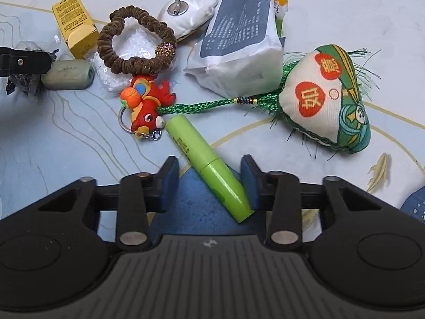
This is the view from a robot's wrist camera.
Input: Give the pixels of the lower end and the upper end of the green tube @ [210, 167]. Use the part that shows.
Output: [248, 216] and [173, 116]
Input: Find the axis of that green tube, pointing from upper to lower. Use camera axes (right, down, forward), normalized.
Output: (0.58, 0.77, -0.27)
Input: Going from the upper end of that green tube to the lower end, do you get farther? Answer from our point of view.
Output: nope
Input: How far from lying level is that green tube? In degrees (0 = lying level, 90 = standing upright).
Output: 2 degrees
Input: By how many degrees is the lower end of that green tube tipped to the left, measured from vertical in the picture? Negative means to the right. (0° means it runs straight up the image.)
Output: -37
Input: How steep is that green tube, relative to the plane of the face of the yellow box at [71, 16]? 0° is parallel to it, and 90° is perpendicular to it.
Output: 2 degrees
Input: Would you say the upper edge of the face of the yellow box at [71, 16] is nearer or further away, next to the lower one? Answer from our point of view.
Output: further away
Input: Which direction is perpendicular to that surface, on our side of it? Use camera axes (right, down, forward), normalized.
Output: (0.00, -0.28, -0.96)
